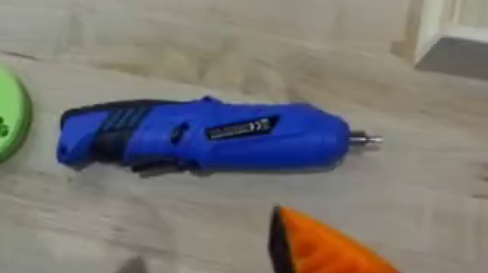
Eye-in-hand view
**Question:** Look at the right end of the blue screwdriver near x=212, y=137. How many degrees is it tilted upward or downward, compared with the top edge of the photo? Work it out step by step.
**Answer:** Ends: right x=381, y=143; left x=58, y=131
Result: 2° down

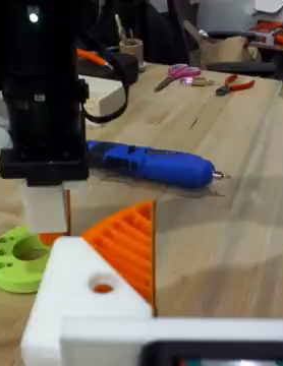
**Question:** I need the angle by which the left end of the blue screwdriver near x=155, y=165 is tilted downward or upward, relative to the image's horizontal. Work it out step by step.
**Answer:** Ends: left x=86, y=152; right x=225, y=178
Result: 11° up

